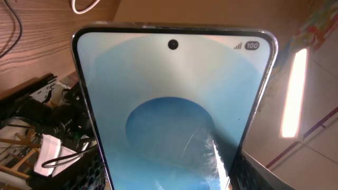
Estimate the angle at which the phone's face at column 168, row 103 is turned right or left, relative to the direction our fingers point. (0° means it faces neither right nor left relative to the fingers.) Left by 1°.
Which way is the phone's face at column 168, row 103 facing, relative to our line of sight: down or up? Down.
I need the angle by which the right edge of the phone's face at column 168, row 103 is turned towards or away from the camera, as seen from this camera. Towards by 2°.
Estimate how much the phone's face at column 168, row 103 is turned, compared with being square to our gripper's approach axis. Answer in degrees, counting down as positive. 3
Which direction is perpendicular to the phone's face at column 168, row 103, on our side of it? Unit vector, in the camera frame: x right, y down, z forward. [-0.03, 0.48, -0.87]
